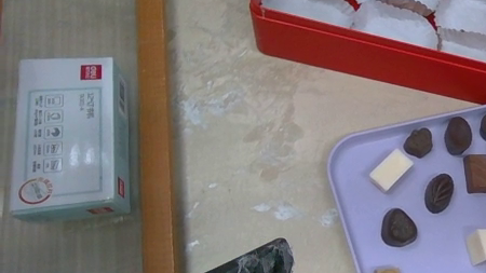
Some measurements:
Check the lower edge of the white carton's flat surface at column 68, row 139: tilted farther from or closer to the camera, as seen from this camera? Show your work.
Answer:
Normal (right, down, forward): (-0.11, -0.40, -0.91)
Result: closer
